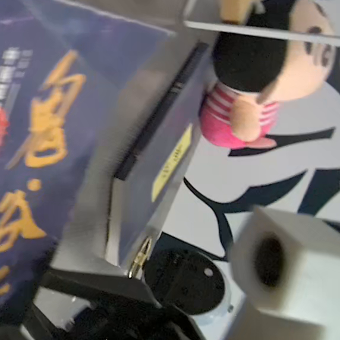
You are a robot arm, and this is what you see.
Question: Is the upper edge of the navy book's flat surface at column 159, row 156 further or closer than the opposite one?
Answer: closer

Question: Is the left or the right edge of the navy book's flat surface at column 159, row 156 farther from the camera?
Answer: right

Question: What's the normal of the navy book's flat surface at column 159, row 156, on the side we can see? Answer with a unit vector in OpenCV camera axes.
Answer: x=0.94, y=0.32, z=-0.15

